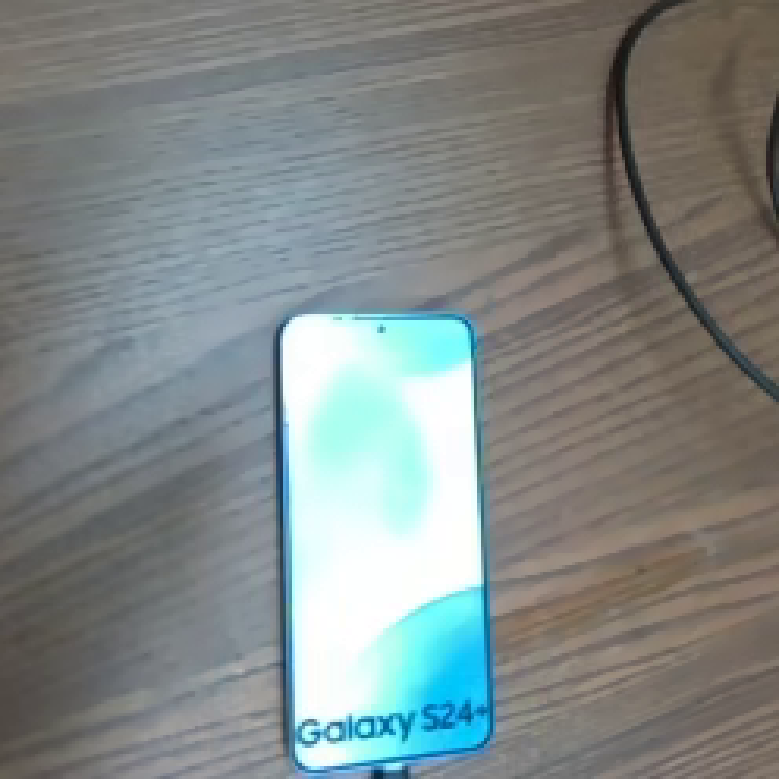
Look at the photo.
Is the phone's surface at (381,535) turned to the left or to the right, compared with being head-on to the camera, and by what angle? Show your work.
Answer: Normal (right, down, forward): x=0.27, y=0.00, z=-0.96
Result: 15 deg to the right.
